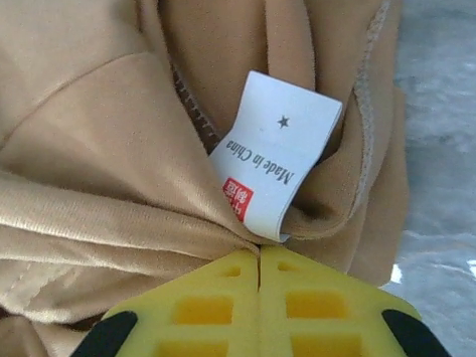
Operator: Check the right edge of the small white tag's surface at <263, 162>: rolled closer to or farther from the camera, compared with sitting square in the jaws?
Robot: closer
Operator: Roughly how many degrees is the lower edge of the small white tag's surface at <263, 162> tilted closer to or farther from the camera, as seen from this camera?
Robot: closer by 13°
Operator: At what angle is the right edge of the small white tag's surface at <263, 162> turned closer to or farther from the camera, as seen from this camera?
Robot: closer by 23°
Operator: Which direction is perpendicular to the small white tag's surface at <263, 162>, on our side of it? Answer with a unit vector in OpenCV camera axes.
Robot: (-0.43, -0.17, -0.89)
